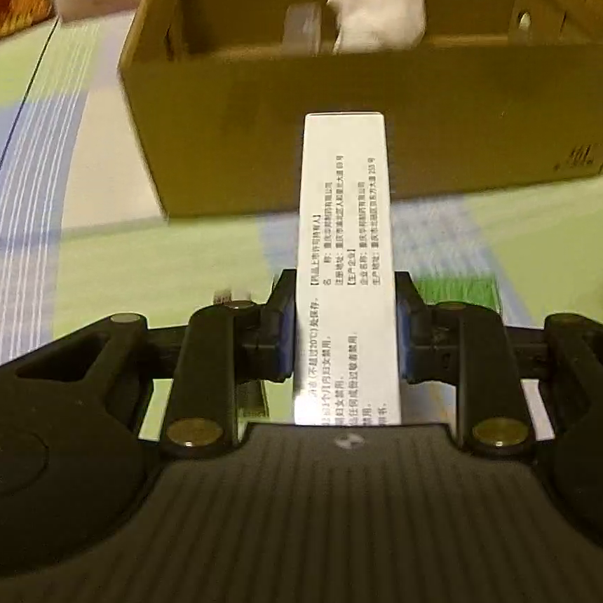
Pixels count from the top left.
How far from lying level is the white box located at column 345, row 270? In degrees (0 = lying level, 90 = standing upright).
8°
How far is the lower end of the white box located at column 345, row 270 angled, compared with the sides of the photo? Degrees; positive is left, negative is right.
-2
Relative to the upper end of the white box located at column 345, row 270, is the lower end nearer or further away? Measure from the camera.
nearer
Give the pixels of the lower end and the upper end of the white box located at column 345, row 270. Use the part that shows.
column 351, row 426 and column 340, row 113
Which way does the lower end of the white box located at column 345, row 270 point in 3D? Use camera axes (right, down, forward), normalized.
[-0.01, 0.93, -0.36]
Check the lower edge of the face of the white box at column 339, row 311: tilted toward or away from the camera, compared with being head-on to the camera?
toward
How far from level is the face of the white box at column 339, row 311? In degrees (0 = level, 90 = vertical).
9°
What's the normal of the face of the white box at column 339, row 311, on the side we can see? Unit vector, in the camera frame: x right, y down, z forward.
[-0.09, -0.35, -0.93]
